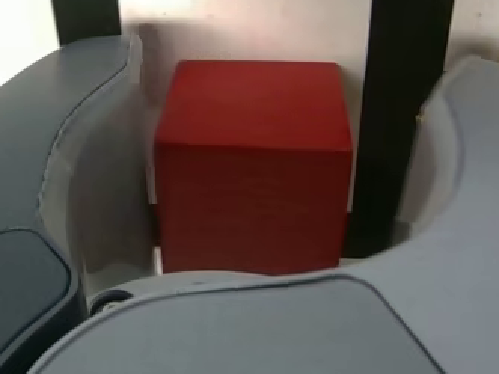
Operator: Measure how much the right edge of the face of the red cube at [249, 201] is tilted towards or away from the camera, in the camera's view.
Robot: towards the camera by 2°
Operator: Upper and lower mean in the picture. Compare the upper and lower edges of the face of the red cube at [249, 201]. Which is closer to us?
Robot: the upper edge
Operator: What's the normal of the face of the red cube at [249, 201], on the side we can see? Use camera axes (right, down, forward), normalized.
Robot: x=-0.03, y=0.61, z=-0.79
